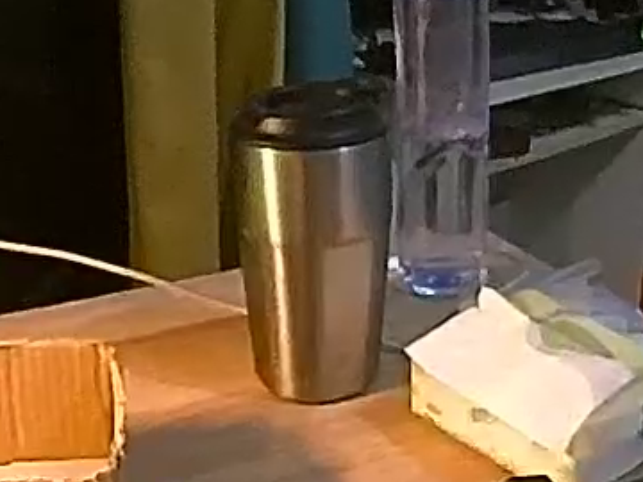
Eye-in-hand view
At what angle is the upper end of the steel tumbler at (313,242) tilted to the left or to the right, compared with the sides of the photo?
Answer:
1° left
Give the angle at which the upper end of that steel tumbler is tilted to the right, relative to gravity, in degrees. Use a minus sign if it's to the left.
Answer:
0
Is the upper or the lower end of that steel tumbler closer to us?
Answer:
upper
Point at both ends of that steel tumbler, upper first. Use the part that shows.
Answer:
(310,81) and (314,402)
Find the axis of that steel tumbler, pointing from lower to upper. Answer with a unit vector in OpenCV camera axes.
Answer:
x=-0.01, y=-0.93, z=-0.38
